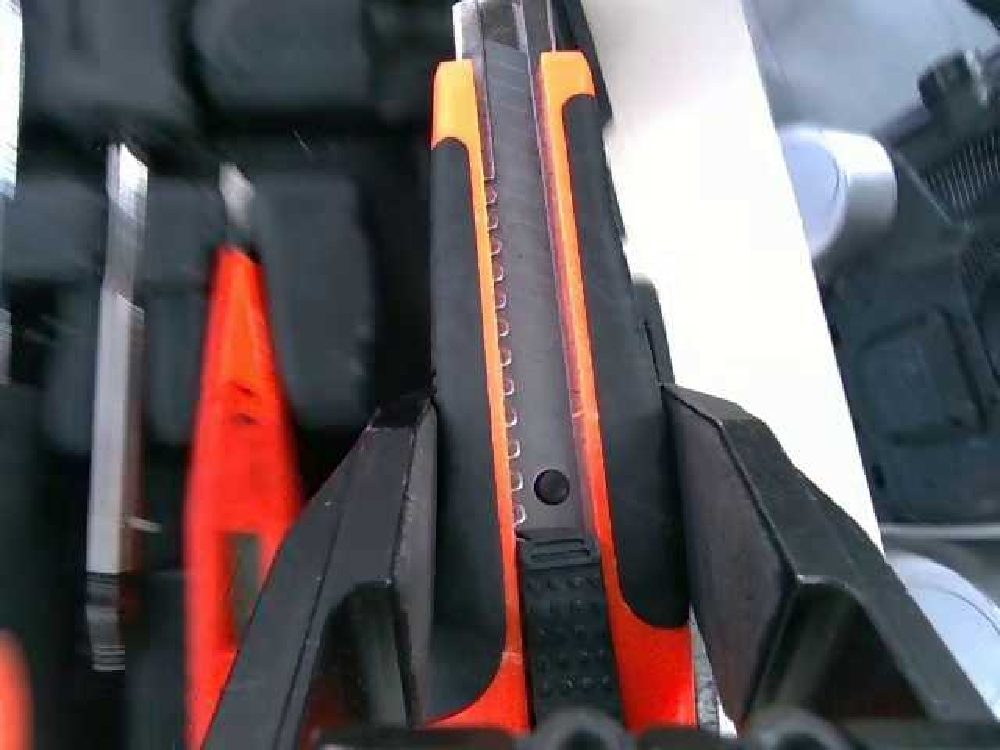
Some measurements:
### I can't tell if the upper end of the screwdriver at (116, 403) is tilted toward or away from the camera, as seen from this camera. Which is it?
away from the camera

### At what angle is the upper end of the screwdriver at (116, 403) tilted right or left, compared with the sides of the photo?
right by 3 degrees

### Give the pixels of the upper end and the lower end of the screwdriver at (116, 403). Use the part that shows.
(129, 145) and (105, 672)

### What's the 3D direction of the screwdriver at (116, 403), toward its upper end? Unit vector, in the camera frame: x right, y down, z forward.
(-0.09, -0.97, 0.23)

